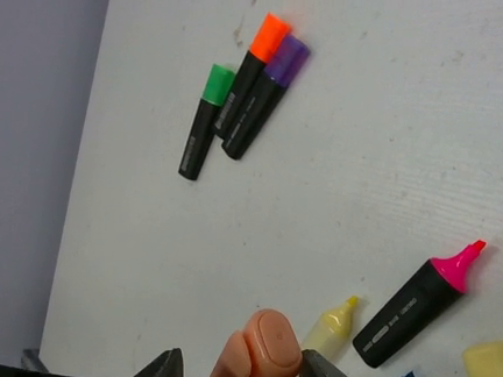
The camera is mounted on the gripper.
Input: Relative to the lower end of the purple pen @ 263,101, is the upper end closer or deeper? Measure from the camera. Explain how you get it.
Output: Ends: upper 299,40; lower 229,156
Axis, lower to upper (right, down, forward): (0.52, -0.78, -0.35)
Result: Closer.
